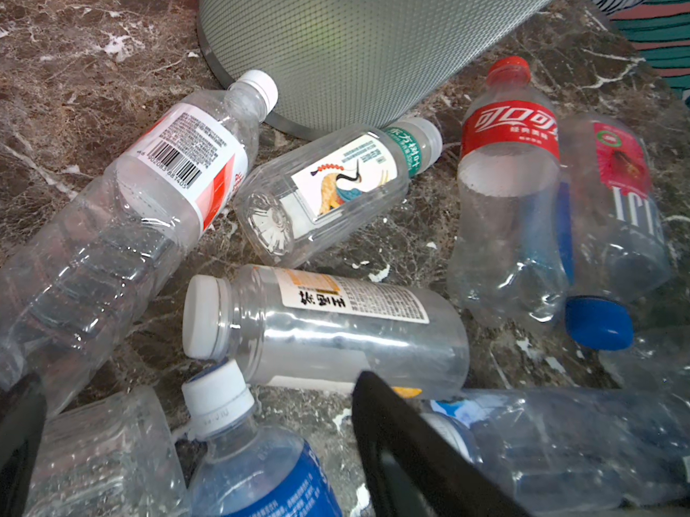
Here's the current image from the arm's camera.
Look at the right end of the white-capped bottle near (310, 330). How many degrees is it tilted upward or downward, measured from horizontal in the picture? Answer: Downward by 5 degrees.
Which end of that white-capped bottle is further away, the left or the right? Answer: The right end.
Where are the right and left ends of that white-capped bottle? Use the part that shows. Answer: (468, 344) and (183, 319)
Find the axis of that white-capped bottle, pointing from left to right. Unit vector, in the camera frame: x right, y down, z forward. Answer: (0.88, 0.06, 0.47)
